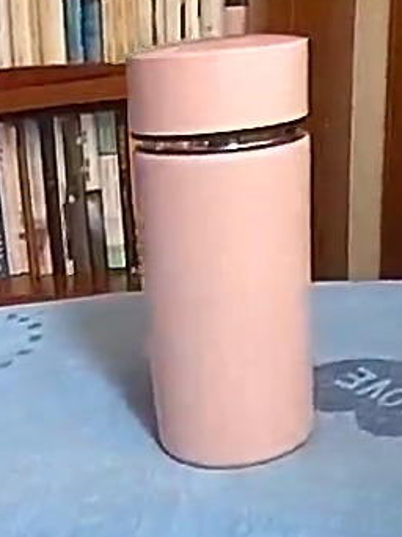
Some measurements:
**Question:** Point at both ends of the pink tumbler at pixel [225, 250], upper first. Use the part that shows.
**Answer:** [220, 37] and [238, 465]

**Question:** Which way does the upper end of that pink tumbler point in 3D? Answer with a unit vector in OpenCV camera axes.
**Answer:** x=-0.08, y=-0.95, z=-0.31

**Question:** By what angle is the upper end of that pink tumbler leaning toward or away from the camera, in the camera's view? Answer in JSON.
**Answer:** {"direction": "toward", "degrees": 18}

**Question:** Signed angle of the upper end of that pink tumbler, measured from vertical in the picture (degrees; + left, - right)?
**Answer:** 2

